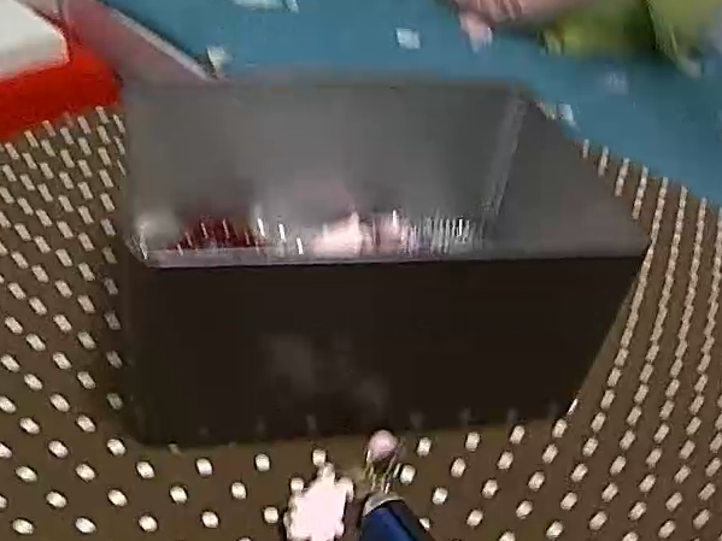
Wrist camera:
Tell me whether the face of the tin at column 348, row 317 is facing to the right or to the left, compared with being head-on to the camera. Right
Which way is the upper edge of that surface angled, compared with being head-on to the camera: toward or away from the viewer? Toward
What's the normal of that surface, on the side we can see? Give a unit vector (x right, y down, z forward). x=0.25, y=0.63, z=-0.73
